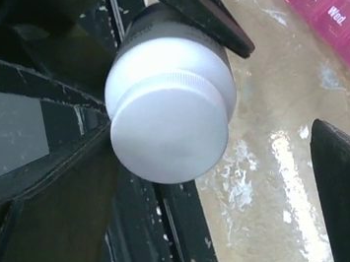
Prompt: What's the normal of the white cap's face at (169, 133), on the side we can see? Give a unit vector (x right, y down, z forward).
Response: [-0.02, 0.52, -0.85]

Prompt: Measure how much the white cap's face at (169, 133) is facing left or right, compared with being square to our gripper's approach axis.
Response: Right by 5 degrees.

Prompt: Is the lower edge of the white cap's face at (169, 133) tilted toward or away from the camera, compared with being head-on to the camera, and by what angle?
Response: Away by 32 degrees.

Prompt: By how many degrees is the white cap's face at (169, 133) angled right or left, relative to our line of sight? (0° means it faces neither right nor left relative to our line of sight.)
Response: Left by 2 degrees.

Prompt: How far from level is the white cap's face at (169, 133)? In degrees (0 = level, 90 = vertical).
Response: 41 degrees.

